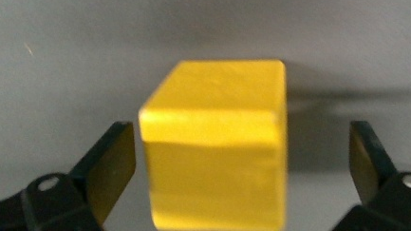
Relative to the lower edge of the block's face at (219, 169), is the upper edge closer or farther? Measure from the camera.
closer
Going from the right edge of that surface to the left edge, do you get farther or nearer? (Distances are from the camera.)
farther
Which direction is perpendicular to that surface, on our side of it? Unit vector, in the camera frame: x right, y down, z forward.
x=-0.20, y=0.47, z=-0.86
